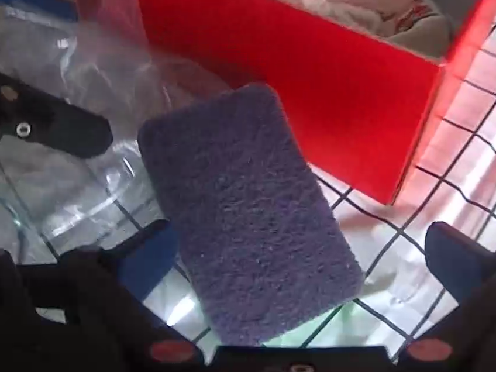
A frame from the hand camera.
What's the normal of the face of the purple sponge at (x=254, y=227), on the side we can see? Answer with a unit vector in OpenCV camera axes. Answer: (0.09, -0.26, -0.96)
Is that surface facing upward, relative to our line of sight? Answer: yes
